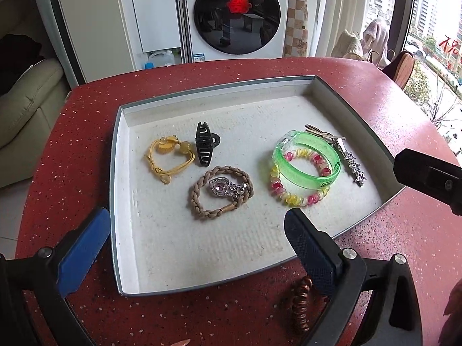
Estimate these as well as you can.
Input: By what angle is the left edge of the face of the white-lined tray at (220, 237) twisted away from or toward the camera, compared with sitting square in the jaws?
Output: 5 degrees away
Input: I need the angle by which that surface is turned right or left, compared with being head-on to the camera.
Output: 1 degree right
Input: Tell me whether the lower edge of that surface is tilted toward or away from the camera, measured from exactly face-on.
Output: toward
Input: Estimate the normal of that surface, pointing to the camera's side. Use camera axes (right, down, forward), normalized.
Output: x=0.05, y=-0.56, z=-0.82
